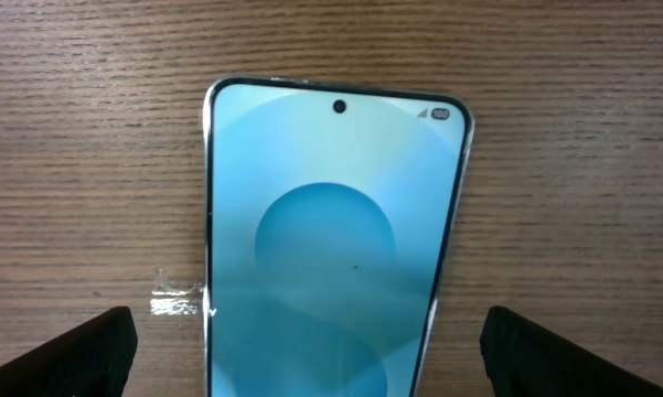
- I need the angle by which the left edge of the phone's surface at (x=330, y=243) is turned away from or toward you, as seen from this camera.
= Toward by 4°.
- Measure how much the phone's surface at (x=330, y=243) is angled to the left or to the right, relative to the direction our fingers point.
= Right by 1°.
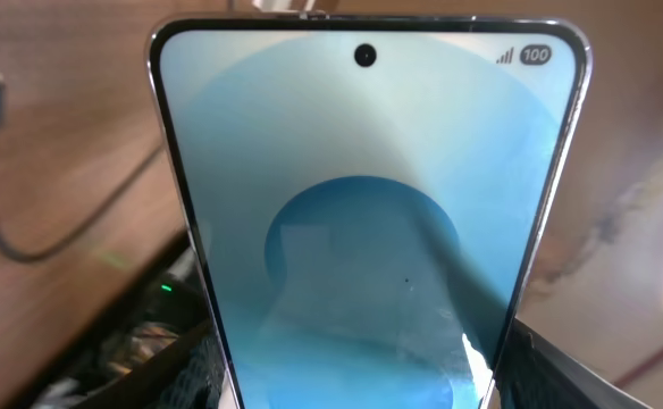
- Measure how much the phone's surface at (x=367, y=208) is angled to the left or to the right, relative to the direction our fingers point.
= Left by 1°.
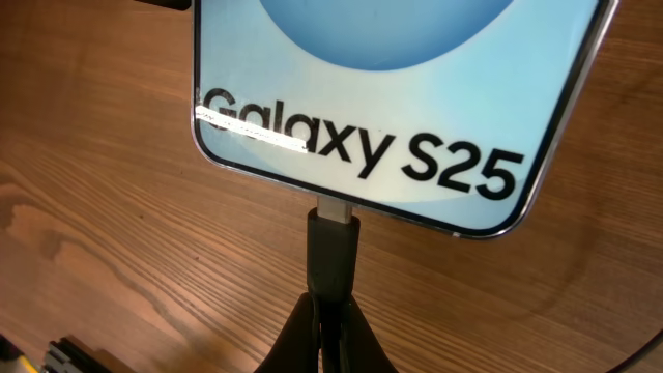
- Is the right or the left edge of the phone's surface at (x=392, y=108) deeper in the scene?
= Left.
